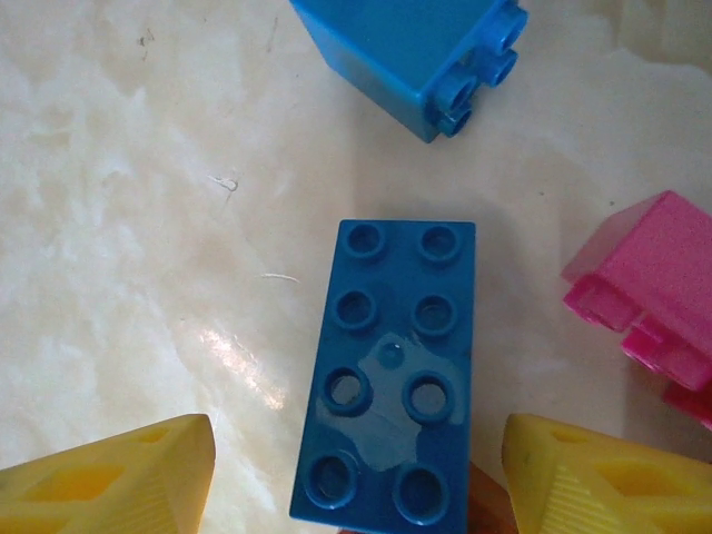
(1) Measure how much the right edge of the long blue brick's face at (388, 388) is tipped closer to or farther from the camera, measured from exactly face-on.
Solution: Closer by 4 degrees
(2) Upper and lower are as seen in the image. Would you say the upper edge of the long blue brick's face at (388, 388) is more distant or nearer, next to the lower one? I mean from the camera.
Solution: More distant
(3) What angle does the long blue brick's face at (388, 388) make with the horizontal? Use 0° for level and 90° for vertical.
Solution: 25 degrees
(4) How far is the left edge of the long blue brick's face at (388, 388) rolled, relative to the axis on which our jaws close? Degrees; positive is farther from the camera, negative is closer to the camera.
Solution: 8
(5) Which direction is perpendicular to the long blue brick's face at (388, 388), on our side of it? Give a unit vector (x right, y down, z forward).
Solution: [-0.13, -0.46, -0.88]
